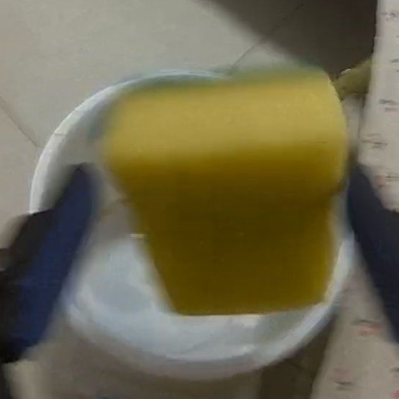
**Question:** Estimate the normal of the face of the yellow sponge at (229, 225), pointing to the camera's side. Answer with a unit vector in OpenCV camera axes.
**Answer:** [-0.05, 0.74, -0.67]

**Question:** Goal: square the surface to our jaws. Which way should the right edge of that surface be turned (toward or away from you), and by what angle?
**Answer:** turn it away from me by 2°

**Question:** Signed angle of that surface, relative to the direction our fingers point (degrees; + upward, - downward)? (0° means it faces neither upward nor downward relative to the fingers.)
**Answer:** -14

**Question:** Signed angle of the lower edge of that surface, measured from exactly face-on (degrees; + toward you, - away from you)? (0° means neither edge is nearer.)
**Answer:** -51

